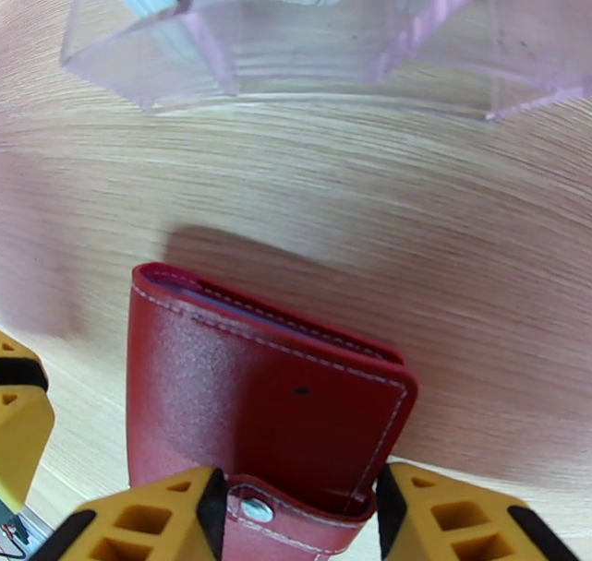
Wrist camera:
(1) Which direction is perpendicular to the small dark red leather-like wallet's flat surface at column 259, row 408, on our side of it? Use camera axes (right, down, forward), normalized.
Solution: x=-0.27, y=0.21, z=-0.94
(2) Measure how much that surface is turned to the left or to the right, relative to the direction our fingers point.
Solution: To the left by 16°
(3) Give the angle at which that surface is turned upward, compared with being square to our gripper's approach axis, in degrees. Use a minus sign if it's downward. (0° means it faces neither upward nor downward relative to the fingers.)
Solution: 14
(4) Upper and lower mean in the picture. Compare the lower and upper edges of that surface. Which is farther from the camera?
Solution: The lower edge
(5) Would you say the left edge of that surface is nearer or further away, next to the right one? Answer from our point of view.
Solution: Further away
